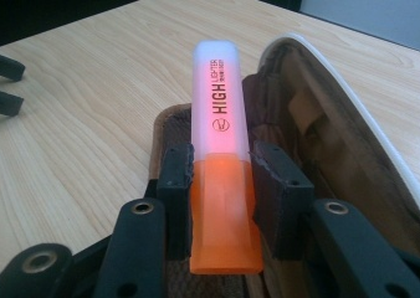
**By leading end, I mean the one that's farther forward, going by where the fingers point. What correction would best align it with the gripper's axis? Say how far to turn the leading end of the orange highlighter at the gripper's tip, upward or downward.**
Turn it 41 degrees downward.

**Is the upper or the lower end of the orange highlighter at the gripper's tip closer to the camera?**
The lower end.

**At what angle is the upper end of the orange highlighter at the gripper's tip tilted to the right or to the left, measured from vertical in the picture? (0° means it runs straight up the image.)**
3 degrees to the left.

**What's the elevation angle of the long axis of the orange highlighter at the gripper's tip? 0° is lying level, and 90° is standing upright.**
12 degrees.

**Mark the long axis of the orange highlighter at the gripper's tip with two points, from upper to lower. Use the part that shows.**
213,40 and 226,273

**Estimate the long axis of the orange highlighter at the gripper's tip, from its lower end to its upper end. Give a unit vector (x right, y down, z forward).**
(-0.03, -0.86, 0.51)

